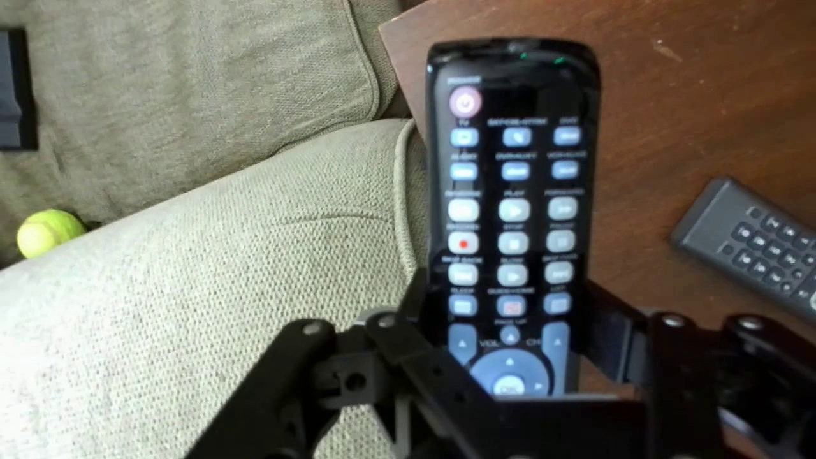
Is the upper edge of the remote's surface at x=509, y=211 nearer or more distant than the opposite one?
nearer

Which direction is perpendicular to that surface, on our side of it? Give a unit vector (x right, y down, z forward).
x=-0.06, y=0.26, z=-0.96

